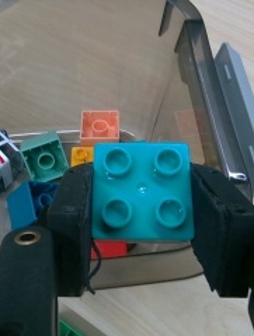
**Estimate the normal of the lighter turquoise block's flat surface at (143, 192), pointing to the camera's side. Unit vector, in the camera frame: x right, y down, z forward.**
x=-0.02, y=-0.36, z=-0.93

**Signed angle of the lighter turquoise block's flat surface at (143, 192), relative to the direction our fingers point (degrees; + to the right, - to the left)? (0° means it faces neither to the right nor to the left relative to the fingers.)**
-5

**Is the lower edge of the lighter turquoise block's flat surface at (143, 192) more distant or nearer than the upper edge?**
Nearer.

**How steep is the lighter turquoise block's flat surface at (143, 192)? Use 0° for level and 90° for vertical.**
6 deg.

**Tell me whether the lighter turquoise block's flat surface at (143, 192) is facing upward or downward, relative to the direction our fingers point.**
Up.

